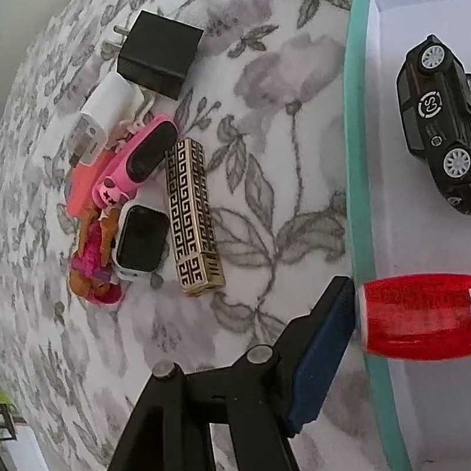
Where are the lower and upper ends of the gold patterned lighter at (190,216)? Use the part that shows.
(203,295) and (186,137)

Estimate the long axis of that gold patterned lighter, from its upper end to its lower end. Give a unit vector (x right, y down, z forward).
(0.17, 0.94, -0.30)

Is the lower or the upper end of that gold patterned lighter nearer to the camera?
the lower end

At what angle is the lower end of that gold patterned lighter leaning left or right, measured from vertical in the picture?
right by 6 deg

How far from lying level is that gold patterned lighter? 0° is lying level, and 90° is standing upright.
1 deg

